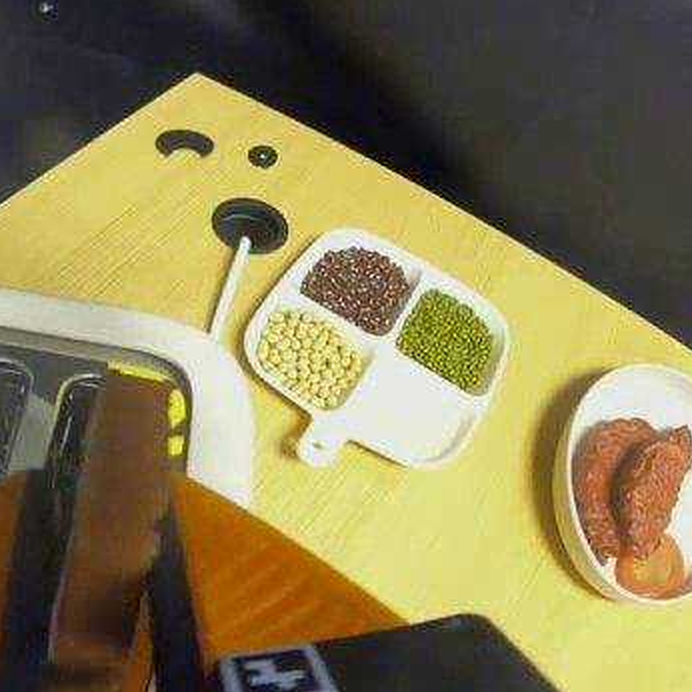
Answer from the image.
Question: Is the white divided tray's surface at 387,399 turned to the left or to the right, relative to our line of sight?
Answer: Right

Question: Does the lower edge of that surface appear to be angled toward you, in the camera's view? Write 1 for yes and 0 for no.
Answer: 1

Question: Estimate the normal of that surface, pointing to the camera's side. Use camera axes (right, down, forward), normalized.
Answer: x=0.35, y=-0.49, z=-0.79

